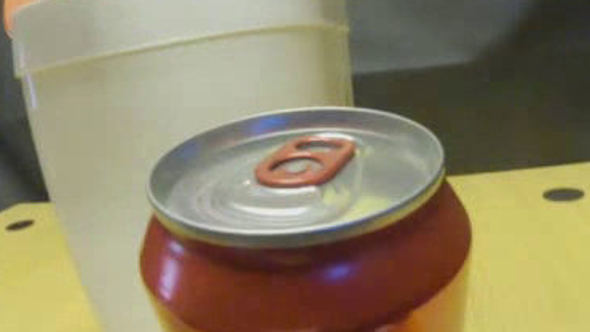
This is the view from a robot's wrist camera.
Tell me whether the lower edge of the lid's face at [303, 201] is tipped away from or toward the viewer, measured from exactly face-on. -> toward
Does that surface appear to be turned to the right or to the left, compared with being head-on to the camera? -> left
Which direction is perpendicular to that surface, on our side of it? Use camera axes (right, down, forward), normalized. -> (-0.13, -0.86, -0.50)
